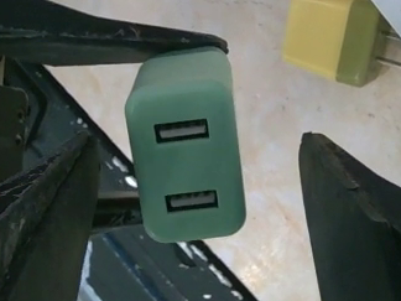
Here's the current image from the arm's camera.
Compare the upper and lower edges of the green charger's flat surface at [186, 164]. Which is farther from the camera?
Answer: Lower.
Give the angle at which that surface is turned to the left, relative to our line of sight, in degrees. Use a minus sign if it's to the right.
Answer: 4
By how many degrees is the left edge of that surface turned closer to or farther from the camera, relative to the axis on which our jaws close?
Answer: 2 degrees farther.
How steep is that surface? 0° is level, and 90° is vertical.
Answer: 34 degrees.
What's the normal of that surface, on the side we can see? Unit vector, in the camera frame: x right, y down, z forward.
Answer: x=-0.05, y=0.36, z=-0.93
